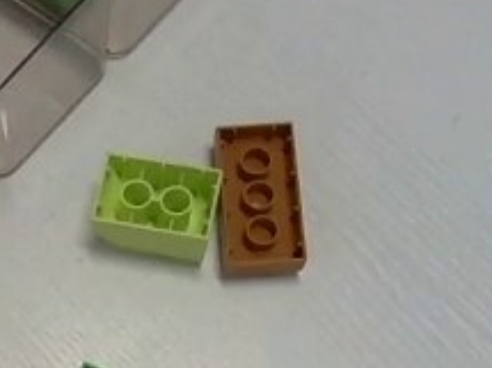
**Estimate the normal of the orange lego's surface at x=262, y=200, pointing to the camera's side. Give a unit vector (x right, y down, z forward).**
x=0.13, y=-0.51, z=-0.85

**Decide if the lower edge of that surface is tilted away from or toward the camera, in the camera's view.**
Toward the camera

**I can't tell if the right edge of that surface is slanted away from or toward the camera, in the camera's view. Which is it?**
Away from the camera

